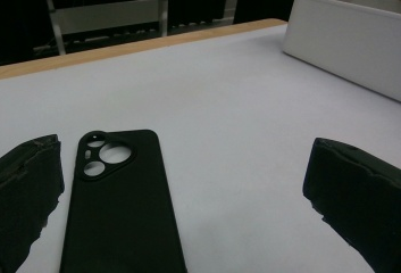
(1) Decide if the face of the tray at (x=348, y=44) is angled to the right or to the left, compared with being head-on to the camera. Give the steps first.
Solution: Normal (right, down, forward): [-0.79, 0.36, -0.49]
Result: Left.
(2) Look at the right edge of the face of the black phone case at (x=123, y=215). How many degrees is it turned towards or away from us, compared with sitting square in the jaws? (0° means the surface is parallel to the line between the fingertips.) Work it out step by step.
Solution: Normal (right, down, forward): [0.13, -0.76, -0.63]
Line between the fingertips: [0.99, 0.00, 0.16]
Result: Away by 1 deg.
